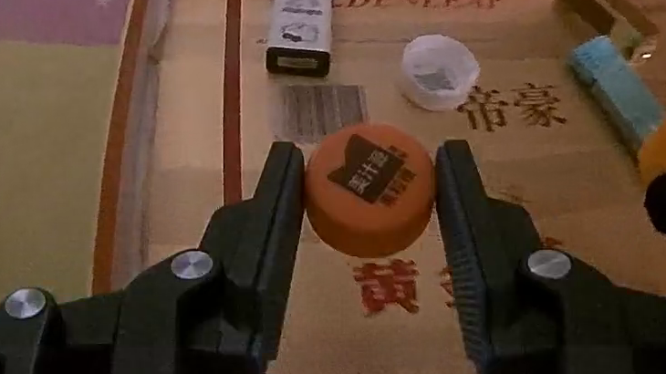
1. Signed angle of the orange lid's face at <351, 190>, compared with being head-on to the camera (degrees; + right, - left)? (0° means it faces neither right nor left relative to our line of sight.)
3
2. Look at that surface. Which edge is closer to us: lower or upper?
Lower.
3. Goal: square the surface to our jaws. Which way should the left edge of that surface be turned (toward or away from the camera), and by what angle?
Turn it 3 degrees away from the camera.
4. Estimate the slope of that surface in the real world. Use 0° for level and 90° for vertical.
6 degrees.
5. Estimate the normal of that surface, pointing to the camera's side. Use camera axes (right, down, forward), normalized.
[0.02, -0.51, -0.86]
